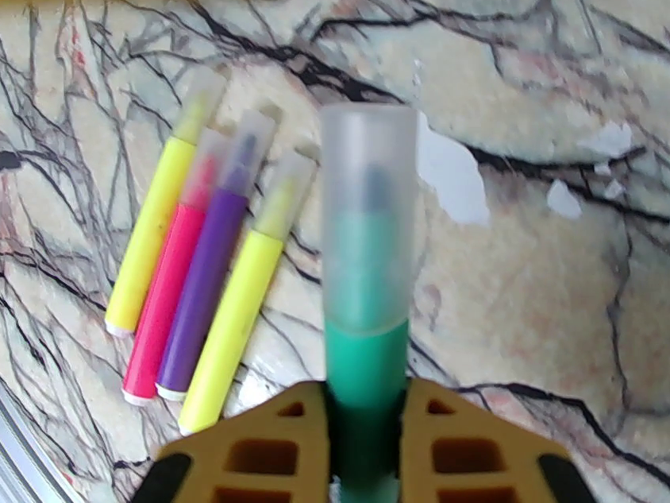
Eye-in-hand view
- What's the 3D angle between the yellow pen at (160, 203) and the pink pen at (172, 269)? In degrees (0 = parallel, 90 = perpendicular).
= 2°
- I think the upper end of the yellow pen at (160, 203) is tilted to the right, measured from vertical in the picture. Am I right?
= Yes
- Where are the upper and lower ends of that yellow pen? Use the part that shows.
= (214, 71) and (115, 336)
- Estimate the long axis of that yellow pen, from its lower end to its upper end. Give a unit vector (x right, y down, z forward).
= x=0.33, y=-0.94, z=0.01
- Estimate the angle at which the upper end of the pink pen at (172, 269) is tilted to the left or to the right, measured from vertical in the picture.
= To the right by 18°
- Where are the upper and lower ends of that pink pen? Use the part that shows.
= (219, 132) and (133, 403)
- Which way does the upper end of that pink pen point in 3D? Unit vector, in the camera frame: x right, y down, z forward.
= x=0.31, y=-0.95, z=-0.01
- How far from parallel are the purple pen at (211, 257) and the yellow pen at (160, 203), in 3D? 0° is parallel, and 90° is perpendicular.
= 2°
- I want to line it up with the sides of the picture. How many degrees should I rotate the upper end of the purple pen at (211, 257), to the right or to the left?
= Turn it to the left by 18°
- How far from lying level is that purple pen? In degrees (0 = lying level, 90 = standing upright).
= 2°
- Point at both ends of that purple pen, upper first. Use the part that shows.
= (261, 113) and (168, 399)
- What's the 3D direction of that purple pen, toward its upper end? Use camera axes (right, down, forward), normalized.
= x=0.30, y=-0.95, z=0.02
